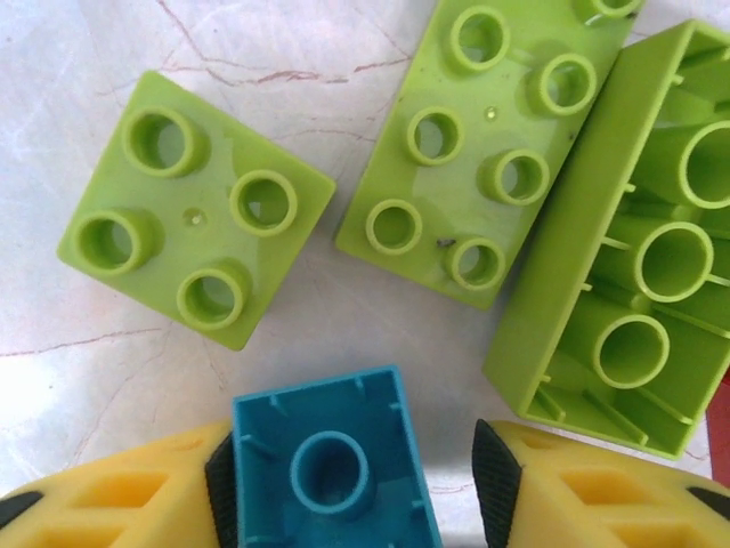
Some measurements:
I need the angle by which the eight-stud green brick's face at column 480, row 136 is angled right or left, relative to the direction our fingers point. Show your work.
Normal (right, down, forward): x=0.07, y=0.22, z=-0.97
Fingers: x=-0.02, y=-0.44, z=0.90
Result: 3 degrees right
